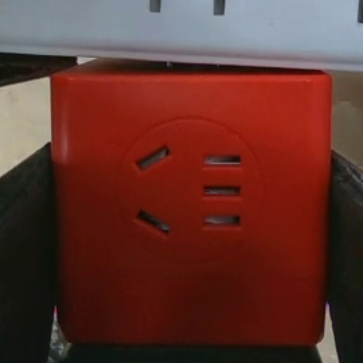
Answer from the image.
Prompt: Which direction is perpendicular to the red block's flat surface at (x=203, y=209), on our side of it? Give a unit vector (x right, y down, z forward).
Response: (-0.07, 0.33, -0.94)

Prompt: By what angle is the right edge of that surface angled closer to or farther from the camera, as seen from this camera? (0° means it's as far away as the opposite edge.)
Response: 2 degrees closer to the camera.

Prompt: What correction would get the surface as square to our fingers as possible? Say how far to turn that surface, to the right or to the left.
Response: Turn it 3 degrees to the right.

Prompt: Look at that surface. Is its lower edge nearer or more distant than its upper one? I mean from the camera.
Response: More distant.

